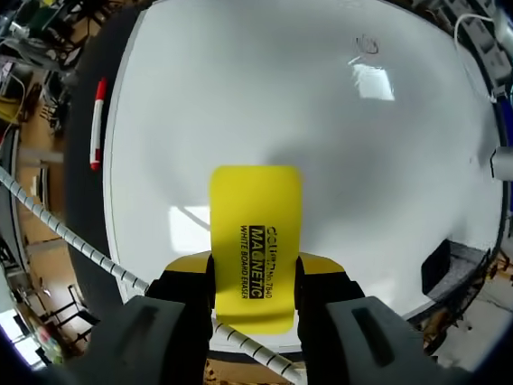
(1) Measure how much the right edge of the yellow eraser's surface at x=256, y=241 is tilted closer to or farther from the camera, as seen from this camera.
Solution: Farther from the camera by 1°.
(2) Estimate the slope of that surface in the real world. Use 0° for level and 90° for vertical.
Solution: 7°.
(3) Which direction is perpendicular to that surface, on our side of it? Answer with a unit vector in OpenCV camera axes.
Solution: [0.01, -0.05, -1.00]
